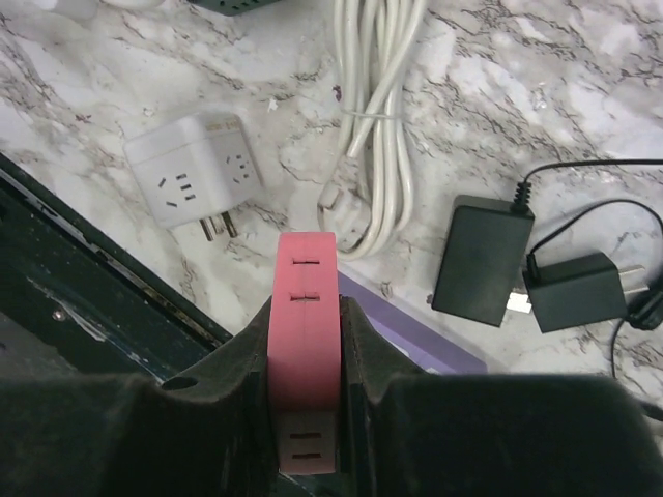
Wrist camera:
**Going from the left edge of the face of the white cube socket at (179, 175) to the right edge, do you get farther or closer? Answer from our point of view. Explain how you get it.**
Normal (right, down, forward): [-0.23, 0.36, -0.91]
Result: Closer.

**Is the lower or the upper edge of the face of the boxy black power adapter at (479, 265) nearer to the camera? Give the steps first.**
Normal (right, down, forward): [-0.29, 0.34, -0.89]
Result: Upper.

